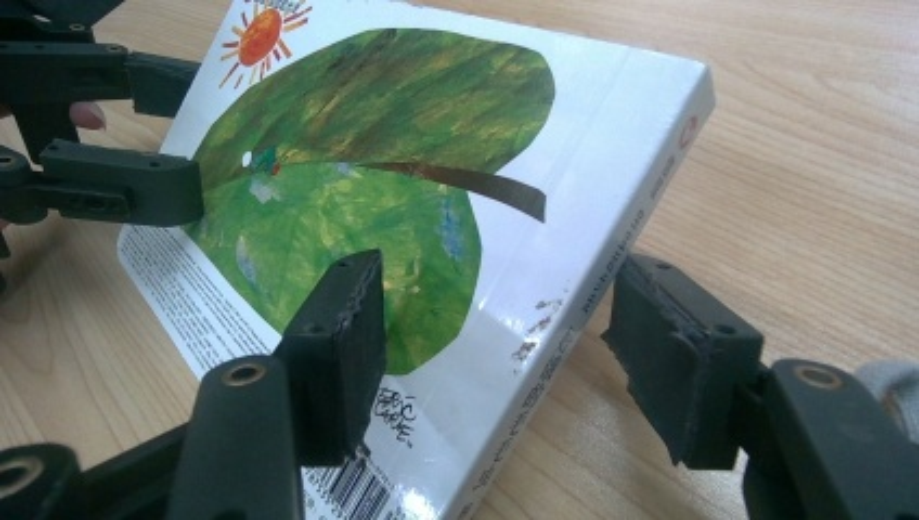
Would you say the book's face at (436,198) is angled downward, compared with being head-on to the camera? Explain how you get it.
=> Normal (right, down, forward): (-0.45, -0.25, -0.86)
Result: No
